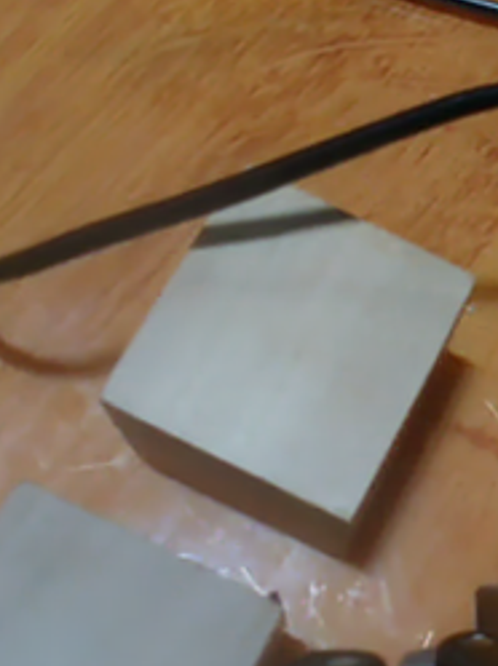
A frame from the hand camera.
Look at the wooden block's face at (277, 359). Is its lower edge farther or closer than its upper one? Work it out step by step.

Normal (right, down, forward): (-0.04, -0.28, -0.96)
Result: closer

